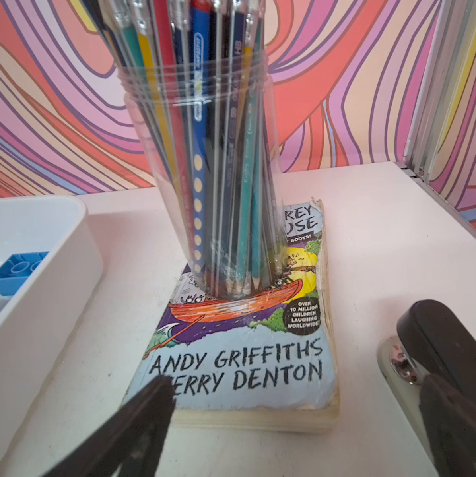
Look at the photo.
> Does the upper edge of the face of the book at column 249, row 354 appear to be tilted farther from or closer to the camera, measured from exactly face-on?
farther from the camera
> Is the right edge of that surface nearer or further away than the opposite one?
nearer
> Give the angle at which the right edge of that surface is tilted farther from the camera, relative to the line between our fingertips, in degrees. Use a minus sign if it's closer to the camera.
-7
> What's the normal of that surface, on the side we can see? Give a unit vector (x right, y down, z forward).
[-0.23, -0.78, -0.58]
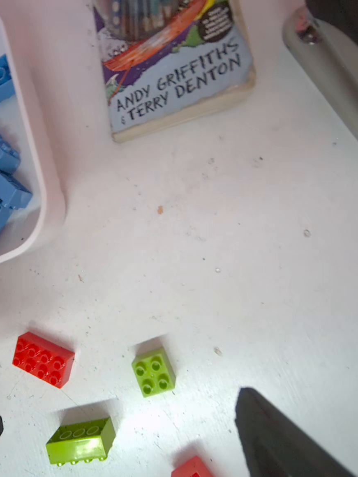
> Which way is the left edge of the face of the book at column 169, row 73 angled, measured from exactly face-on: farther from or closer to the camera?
farther from the camera
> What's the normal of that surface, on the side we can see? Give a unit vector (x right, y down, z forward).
[-0.17, -0.06, -0.98]
